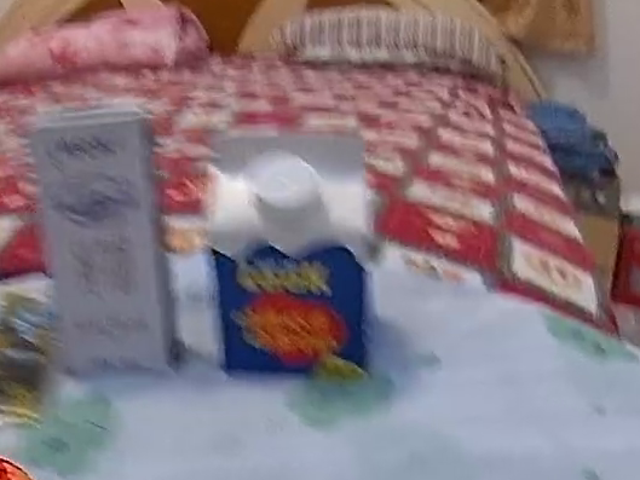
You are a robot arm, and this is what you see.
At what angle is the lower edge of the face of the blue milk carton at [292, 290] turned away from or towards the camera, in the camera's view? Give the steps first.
Normal (right, down, forward): [-0.04, 0.37, -0.93]
Result: away by 25 deg
